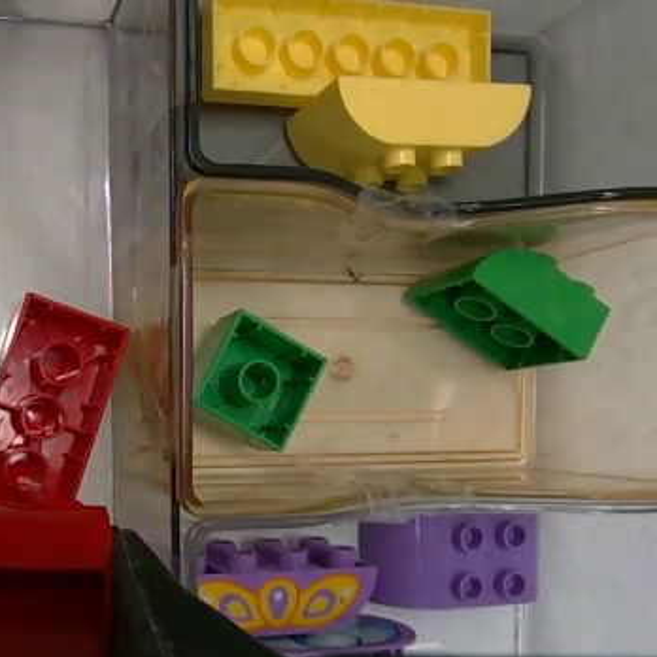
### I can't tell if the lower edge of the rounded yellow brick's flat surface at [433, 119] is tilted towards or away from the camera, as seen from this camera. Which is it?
Towards.

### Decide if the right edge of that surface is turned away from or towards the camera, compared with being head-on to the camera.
Away.

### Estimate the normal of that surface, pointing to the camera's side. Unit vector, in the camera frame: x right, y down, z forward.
[0.48, -0.16, -0.86]

